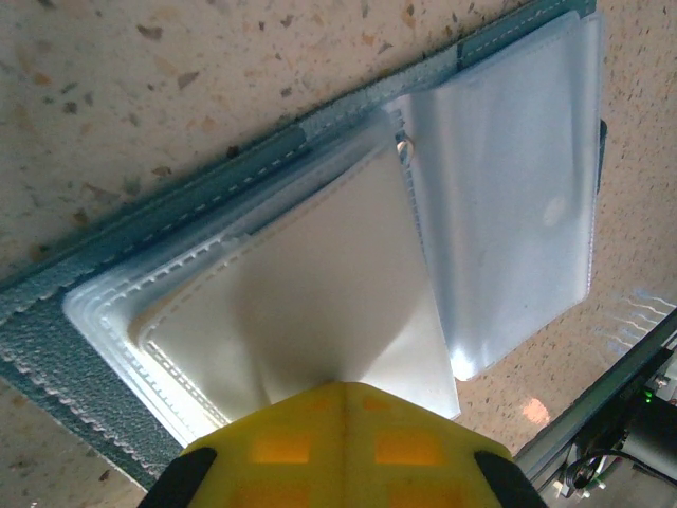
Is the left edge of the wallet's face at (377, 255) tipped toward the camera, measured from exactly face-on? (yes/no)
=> yes
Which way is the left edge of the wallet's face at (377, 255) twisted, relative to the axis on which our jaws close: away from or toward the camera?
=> toward
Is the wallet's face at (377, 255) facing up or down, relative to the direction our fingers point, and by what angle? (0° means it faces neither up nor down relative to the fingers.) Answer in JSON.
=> {"direction": "up", "degrees": 5}
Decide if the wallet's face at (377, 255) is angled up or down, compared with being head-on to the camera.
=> down
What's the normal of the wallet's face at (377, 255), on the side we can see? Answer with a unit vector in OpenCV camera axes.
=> x=0.56, y=0.30, z=-0.77
